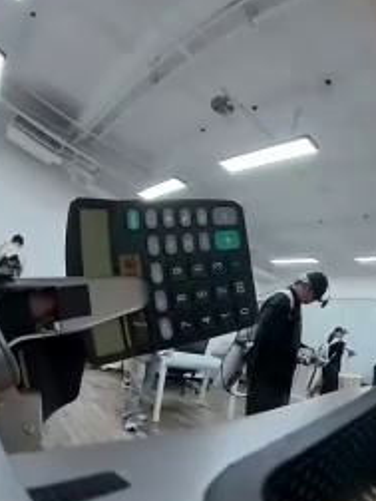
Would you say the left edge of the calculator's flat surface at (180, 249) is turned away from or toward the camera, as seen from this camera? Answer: Toward
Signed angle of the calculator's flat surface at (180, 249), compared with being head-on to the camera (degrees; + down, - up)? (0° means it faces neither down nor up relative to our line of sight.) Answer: -6
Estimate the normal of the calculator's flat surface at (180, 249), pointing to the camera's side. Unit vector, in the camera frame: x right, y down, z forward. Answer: [0.18, -0.10, -0.98]
